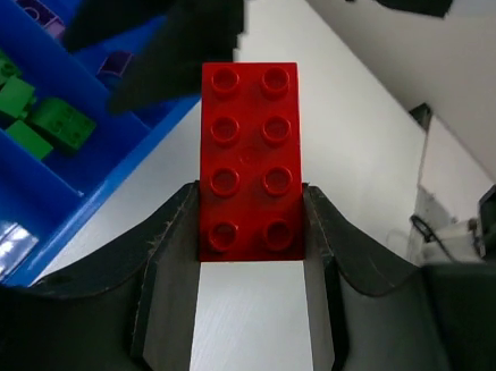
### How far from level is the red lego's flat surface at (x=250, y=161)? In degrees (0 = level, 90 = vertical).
41 degrees

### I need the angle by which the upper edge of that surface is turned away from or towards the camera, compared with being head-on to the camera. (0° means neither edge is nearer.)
Away by 11 degrees

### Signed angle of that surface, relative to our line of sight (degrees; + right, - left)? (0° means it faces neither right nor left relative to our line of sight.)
-2

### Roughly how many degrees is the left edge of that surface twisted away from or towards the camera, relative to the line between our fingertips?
Towards by 1 degree

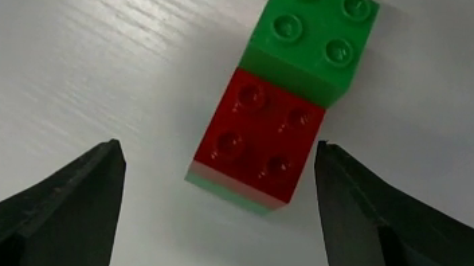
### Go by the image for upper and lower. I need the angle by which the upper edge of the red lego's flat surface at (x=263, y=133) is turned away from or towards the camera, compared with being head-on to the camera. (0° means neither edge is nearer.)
Away by 2 degrees

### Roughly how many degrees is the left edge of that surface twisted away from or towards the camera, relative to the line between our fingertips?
Towards by 1 degree

